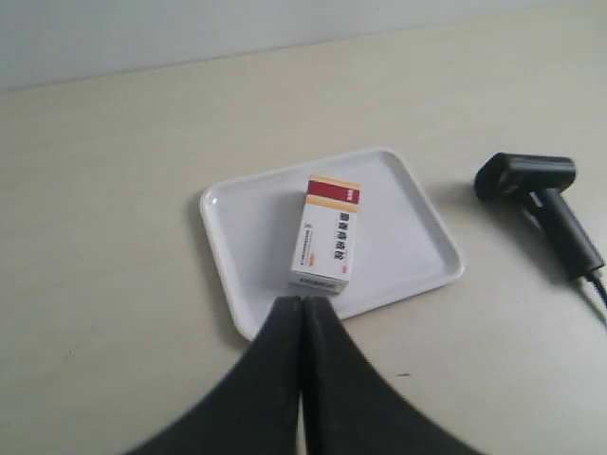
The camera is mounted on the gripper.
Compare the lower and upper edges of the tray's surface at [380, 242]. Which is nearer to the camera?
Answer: The lower edge
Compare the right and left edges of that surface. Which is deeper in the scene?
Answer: The right edge
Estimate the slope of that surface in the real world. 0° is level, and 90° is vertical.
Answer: 0 degrees
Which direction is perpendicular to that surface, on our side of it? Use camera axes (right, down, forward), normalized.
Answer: [0.13, -0.52, -0.84]
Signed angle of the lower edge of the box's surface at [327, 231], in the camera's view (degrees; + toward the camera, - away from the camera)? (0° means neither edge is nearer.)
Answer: 31
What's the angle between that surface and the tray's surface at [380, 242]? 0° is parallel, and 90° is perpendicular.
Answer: 1 degree
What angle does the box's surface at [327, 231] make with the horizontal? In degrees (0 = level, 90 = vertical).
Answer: 1 degree
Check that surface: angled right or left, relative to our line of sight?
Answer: Right
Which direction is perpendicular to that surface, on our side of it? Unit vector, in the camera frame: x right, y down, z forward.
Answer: [0.13, -0.51, -0.85]
